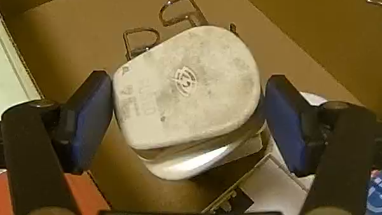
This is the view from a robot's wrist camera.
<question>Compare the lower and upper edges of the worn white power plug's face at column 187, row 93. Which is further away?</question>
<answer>upper</answer>
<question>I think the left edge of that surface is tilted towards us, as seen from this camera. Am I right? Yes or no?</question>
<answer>no</answer>
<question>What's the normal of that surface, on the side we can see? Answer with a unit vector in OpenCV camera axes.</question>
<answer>(-0.17, -0.37, -0.91)</answer>
